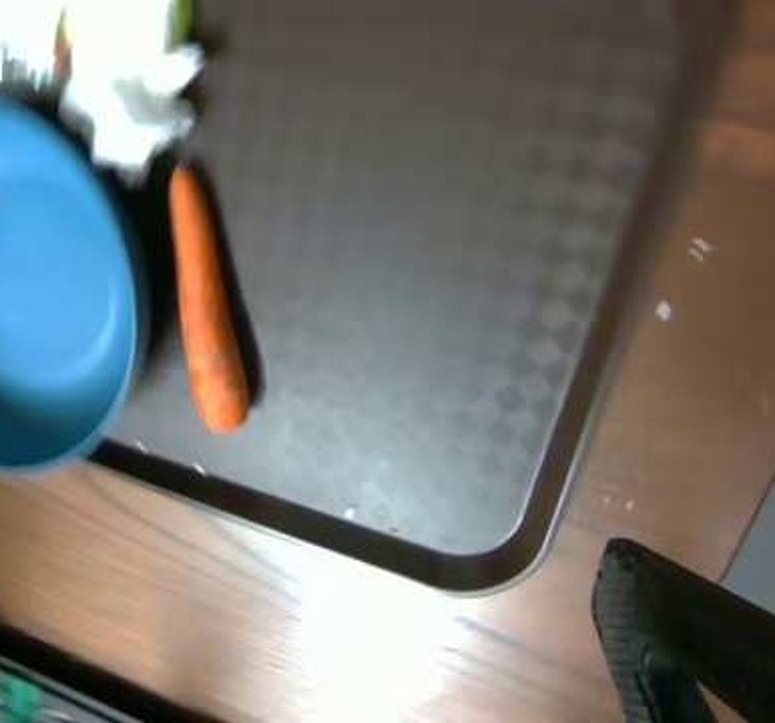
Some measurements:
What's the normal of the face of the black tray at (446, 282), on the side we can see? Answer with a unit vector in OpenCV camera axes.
(-0.19, 0.26, -0.95)

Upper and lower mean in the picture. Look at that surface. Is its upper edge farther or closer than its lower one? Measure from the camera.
Closer.

